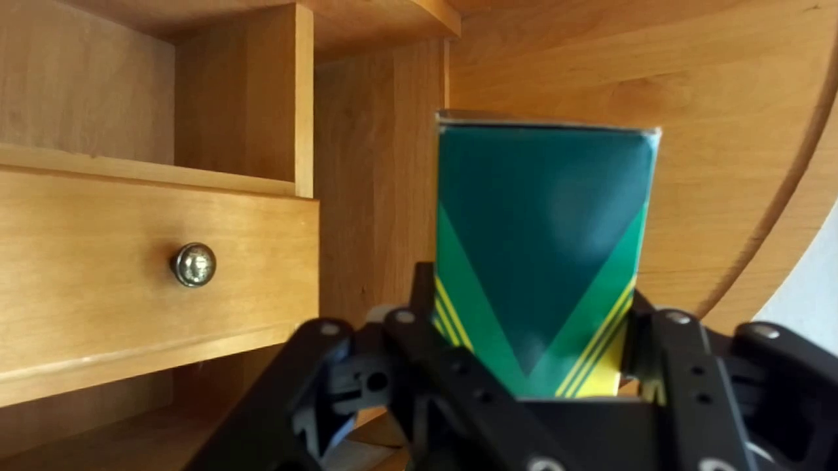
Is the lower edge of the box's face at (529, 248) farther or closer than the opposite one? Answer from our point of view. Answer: Farther.
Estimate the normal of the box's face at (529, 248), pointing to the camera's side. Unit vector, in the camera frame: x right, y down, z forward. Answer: (-0.05, 0.26, -0.96)
